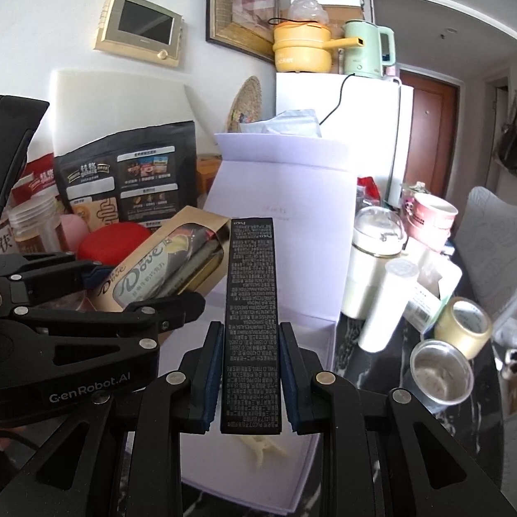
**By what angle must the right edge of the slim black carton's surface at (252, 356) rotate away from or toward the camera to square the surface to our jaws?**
Turn it 3° away from the camera.

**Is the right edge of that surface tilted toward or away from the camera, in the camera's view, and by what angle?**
3° toward the camera.

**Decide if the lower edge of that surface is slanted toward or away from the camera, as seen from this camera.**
Toward the camera.

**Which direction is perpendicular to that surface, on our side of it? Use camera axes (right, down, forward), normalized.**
x=-0.03, y=-0.62, z=-0.78

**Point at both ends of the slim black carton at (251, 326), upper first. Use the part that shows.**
(251, 217) and (252, 434)

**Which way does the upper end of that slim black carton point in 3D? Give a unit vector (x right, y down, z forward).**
x=-0.02, y=-0.79, z=0.61

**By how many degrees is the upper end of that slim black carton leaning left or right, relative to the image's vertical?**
0°.

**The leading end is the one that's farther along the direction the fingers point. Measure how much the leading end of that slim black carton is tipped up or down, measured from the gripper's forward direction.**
38° up.

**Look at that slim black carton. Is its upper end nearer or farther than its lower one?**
Farther.

